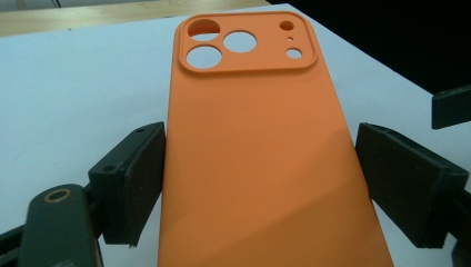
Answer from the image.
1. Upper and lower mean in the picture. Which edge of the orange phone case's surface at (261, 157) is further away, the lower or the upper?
upper
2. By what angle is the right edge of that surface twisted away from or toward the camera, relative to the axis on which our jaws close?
toward by 1°
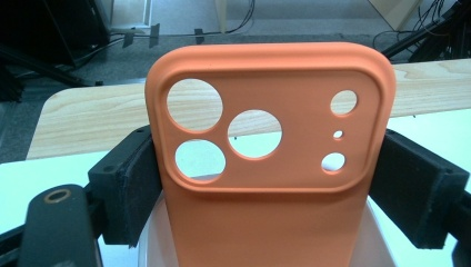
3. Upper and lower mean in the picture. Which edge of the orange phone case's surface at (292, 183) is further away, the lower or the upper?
lower
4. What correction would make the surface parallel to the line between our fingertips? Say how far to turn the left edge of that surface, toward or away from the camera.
turn it toward the camera by 1°
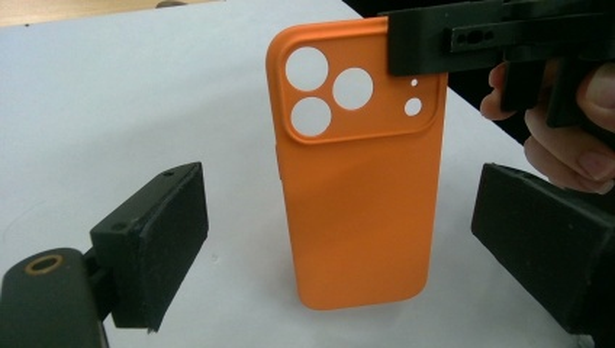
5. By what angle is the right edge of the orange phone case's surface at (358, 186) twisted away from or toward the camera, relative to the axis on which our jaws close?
away by 5°
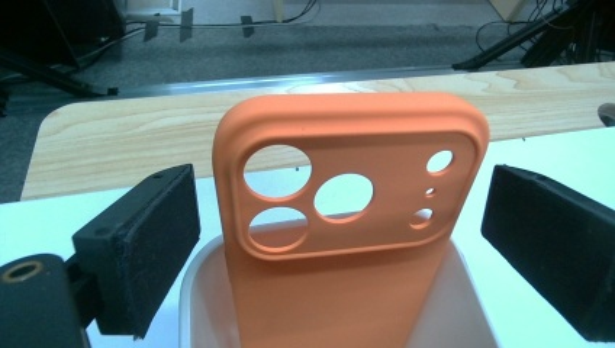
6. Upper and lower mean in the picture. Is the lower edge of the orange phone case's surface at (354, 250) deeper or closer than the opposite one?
deeper
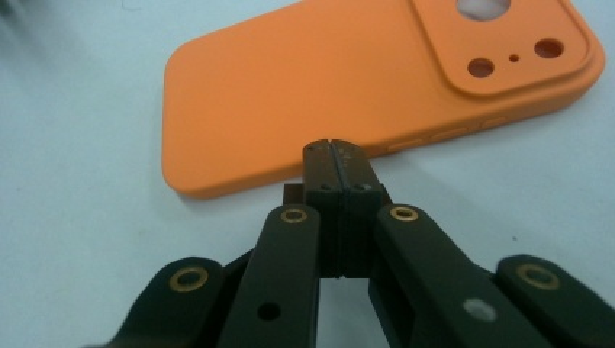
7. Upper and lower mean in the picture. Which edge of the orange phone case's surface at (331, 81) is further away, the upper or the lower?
upper
